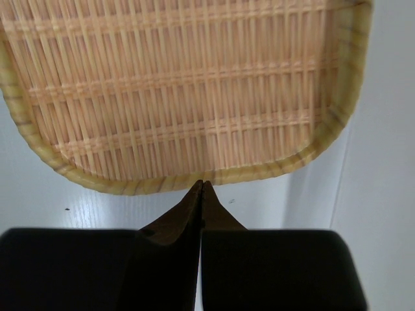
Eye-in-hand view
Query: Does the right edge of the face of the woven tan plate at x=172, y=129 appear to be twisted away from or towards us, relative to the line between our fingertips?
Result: Away
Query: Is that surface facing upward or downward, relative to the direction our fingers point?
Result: Up
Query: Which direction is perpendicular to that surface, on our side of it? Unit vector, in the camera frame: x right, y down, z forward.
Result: x=0.18, y=0.23, z=-0.96
